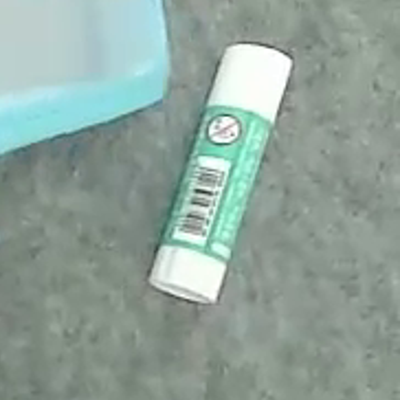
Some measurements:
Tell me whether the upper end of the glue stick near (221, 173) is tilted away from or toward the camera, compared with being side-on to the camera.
Away.

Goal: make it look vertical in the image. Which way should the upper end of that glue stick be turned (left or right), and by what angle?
Turn it 17 deg left.

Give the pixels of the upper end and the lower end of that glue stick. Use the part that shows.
(260, 45) and (184, 298)

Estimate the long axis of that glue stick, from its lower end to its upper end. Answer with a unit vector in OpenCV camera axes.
[0.26, -0.93, 0.24]

